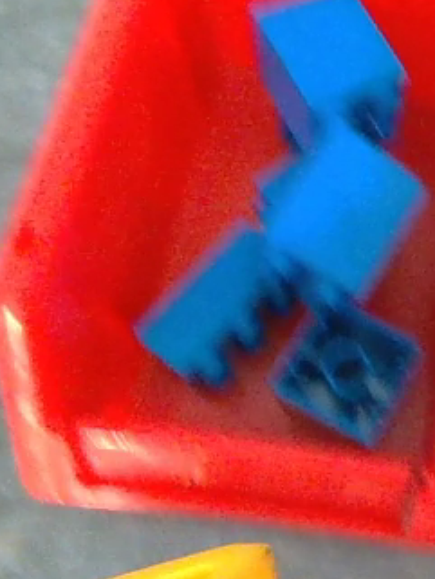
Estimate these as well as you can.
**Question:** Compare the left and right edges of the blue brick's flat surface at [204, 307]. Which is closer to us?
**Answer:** Right

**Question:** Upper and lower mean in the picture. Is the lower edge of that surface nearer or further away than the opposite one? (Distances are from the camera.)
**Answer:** Nearer

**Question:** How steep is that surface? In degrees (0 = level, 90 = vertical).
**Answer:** 2 deg

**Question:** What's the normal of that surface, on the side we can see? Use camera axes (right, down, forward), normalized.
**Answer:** [-0.18, -0.33, -0.93]

